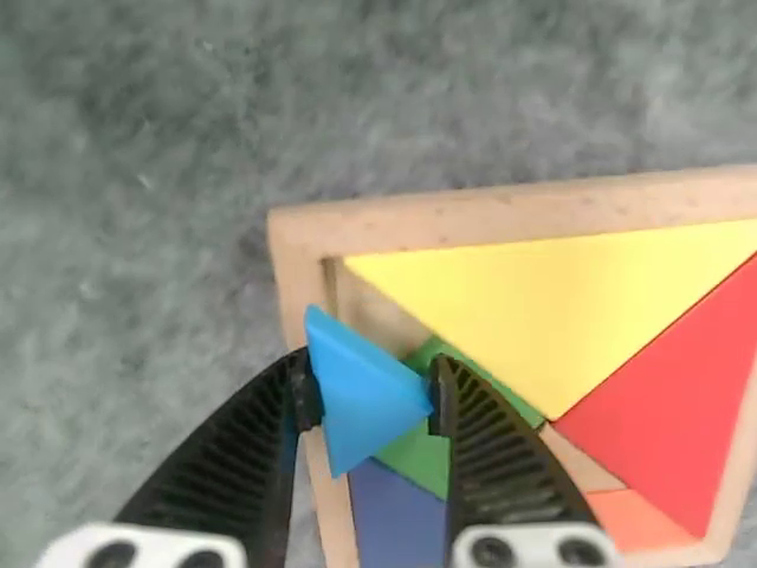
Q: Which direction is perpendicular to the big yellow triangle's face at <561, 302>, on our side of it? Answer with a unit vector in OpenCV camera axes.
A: (0.03, 0.41, -0.91)
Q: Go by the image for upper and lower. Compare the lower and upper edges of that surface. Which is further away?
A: The lower edge
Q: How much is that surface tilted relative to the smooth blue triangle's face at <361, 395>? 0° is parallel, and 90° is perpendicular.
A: 6°
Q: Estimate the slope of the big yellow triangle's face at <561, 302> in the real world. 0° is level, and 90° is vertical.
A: 1°
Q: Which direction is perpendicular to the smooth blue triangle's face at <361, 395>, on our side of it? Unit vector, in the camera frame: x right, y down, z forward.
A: (-0.07, 0.41, -0.91)
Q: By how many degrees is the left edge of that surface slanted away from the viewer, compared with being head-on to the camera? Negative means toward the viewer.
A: 7
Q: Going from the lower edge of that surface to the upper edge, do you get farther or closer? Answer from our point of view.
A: Closer
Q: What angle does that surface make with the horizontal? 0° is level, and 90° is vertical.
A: 7°
